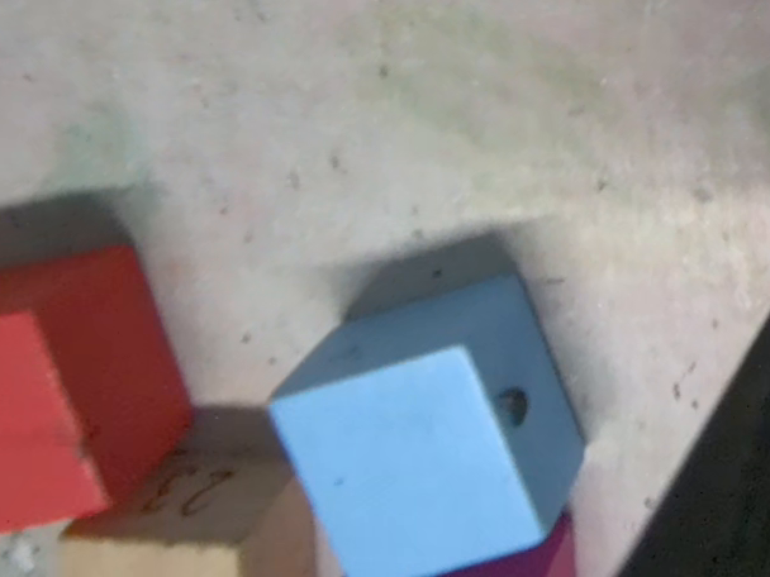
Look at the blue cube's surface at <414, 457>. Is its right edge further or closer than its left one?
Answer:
Closer
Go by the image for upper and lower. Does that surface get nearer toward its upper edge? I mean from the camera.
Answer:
Yep
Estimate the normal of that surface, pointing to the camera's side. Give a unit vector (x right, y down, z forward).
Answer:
(-0.45, 0.51, -0.73)
